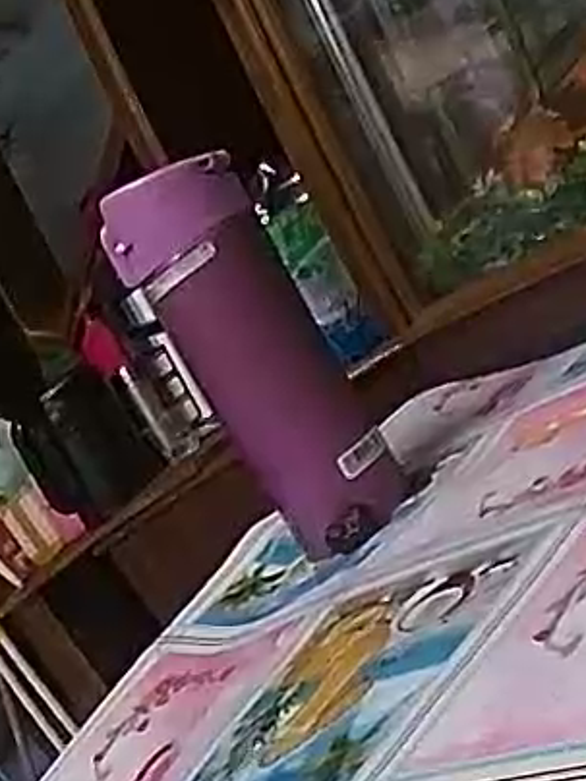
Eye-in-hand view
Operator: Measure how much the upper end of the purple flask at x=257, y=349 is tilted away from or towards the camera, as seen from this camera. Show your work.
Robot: Ends: upper x=164, y=155; lower x=362, y=544
Axis, lower to upper (right, down, forward): x=-0.50, y=-0.86, z=-0.07
Result: Towards the camera by 2 degrees
